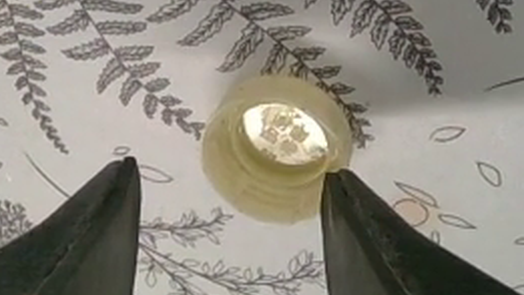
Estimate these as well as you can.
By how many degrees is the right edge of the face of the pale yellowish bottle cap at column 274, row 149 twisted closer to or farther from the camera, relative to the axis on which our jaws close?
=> Closer by 18°
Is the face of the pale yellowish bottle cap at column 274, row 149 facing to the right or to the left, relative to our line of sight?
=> Left
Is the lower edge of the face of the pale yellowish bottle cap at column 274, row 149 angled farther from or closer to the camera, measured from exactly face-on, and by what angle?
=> Farther by 33°
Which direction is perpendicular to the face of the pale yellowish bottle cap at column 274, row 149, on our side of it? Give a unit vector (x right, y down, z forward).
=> [-0.29, 0.53, -0.80]
